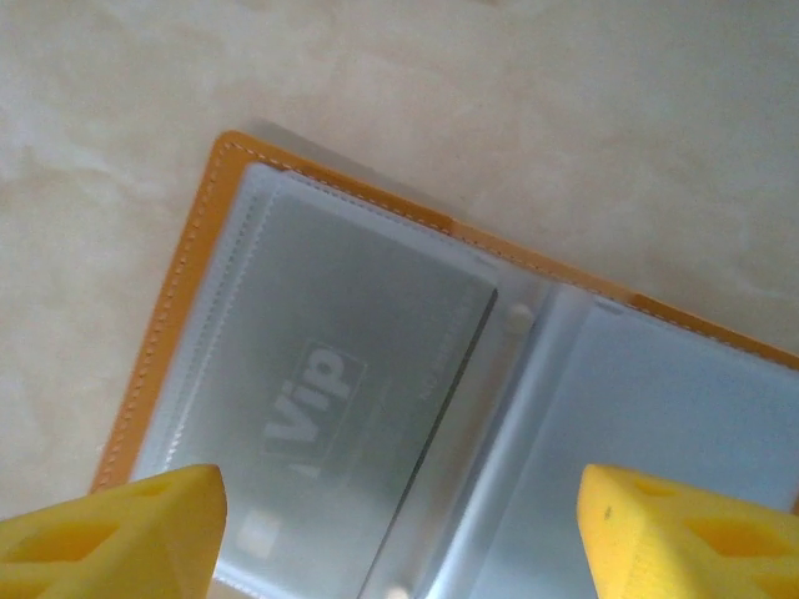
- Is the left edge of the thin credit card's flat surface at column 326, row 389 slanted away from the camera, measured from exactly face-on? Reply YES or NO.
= YES
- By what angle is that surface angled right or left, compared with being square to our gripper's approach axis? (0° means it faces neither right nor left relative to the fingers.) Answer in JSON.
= {"direction": "left", "degrees": 8}
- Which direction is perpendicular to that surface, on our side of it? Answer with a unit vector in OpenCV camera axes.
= (-0.12, 0.01, -0.99)
